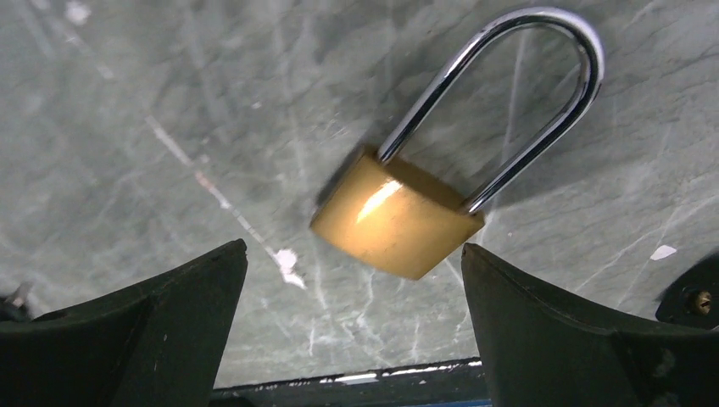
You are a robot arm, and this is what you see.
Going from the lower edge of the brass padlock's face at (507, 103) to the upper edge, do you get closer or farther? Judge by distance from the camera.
closer
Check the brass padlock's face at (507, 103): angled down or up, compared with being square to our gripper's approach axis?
up
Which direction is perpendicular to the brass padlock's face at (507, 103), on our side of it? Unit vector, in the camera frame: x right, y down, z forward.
[-0.10, 0.66, -0.74]
